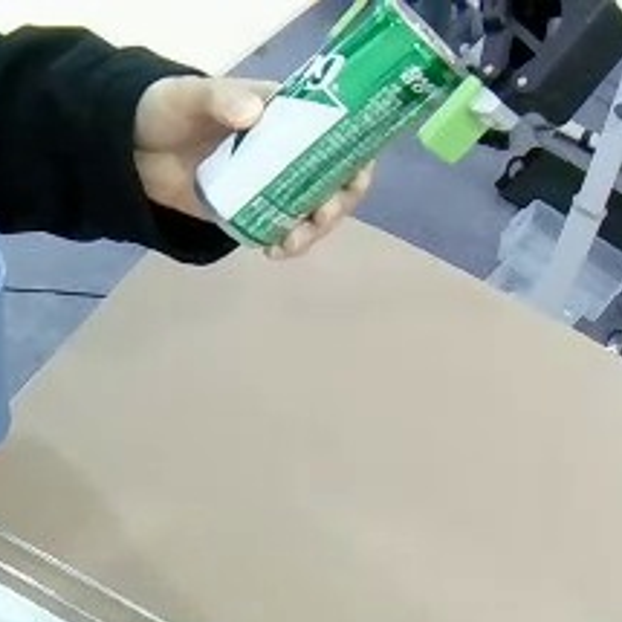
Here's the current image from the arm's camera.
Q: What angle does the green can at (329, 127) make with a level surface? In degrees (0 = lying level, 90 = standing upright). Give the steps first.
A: Ends: right (437, 37); left (222, 219)
Axis, left to right (right, down, forward): x=0.74, y=-0.58, z=-0.34
Up: x=0.16, y=-0.69, z=-0.71
Result: 50 deg.
